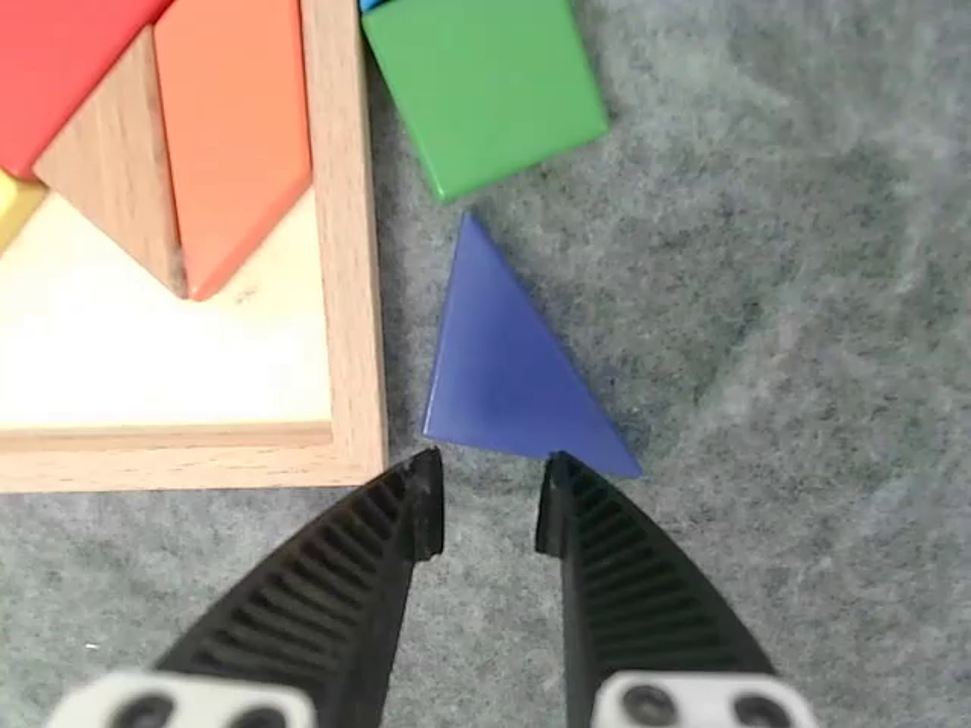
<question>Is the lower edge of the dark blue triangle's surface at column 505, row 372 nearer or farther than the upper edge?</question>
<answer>Farther</answer>
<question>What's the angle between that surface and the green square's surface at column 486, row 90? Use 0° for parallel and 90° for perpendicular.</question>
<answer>3 degrees</answer>
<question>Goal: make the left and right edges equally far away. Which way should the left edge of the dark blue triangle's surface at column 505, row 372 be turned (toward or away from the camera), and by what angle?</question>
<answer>Turn it away from the camera by 2 degrees</answer>
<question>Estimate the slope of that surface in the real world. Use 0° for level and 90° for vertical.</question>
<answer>1 degree</answer>
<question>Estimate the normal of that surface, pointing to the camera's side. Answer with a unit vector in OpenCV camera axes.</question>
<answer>(0.00, 0.29, -0.96)</answer>
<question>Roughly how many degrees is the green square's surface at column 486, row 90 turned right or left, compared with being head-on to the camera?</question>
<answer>Left by 1 degree</answer>
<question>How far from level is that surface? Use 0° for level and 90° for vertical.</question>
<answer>1 degree</answer>
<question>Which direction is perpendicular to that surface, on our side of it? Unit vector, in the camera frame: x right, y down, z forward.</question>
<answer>(-0.02, 0.25, -0.97)</answer>
